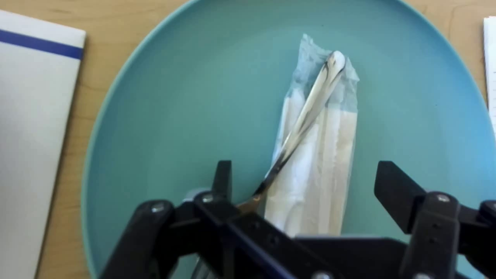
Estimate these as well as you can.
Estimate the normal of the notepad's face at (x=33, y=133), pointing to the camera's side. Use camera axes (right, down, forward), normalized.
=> [0.24, -0.04, -0.97]
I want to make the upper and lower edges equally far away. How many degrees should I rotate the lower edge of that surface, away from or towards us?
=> Turn it 4° away from us.
